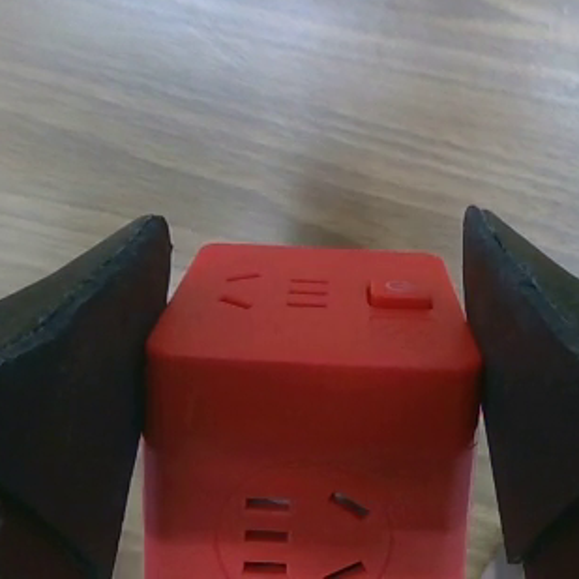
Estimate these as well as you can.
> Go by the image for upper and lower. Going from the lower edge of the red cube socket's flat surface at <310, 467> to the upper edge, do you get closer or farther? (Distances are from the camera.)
closer
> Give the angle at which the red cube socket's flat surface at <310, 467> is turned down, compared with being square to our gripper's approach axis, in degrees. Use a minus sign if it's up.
-46
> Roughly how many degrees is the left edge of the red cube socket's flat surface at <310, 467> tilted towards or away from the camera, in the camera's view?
3 degrees away
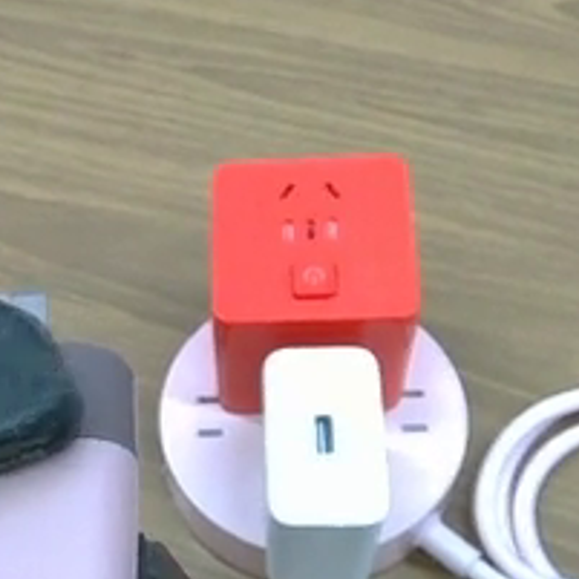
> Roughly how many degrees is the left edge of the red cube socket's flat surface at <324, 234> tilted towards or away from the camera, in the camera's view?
2 degrees towards
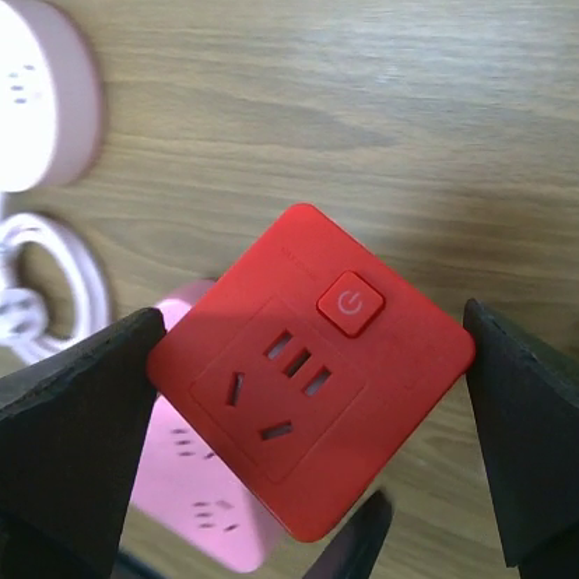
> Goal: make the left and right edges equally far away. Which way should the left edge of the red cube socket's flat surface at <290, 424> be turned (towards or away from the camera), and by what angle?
turn it 14 degrees towards the camera
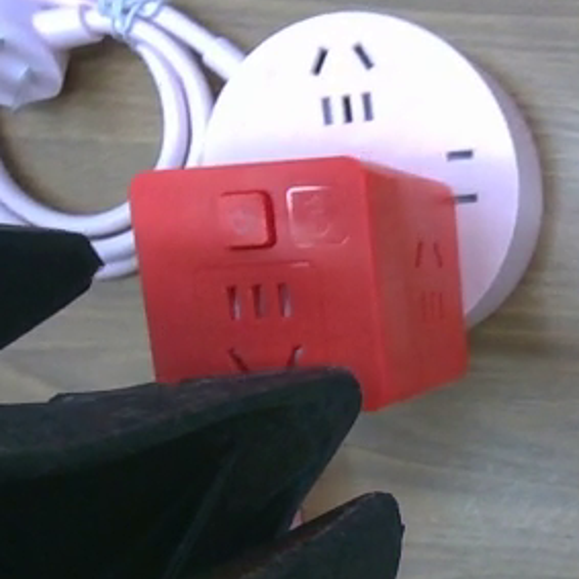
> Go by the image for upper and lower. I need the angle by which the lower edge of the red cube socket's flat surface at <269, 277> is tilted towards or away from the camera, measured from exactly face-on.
3 degrees away
